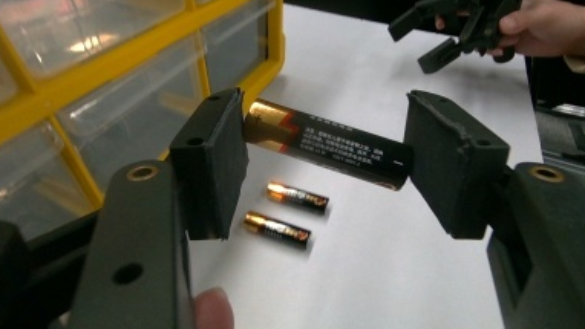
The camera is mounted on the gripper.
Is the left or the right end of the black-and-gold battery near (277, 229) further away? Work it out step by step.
Ends: left (245, 218); right (309, 240)
Axis, right to left (right, down, forward): x=-0.93, y=-0.27, z=0.26
Result: left
